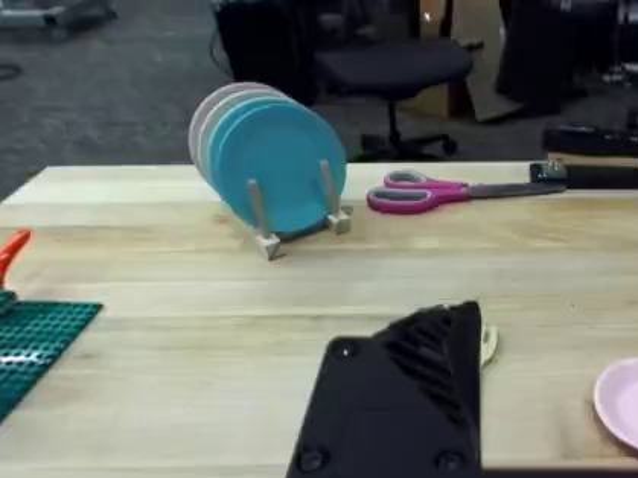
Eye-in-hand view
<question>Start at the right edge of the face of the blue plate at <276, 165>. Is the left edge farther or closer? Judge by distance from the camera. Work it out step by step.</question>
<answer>Normal (right, down, forward): [0.41, 0.28, -0.87]
Result: Closer.</answer>
